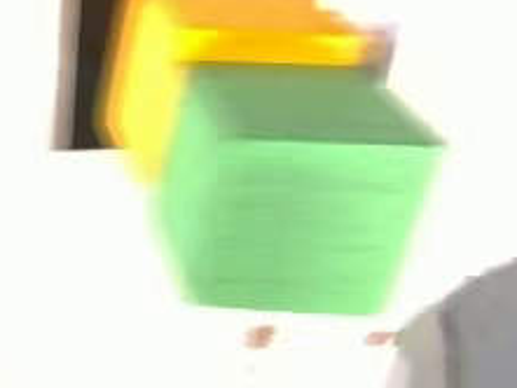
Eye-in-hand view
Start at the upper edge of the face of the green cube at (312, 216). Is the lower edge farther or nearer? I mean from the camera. Farther.
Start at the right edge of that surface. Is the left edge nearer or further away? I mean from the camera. Nearer.
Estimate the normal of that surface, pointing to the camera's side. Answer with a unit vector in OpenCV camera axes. [0.26, 0.46, -0.85]
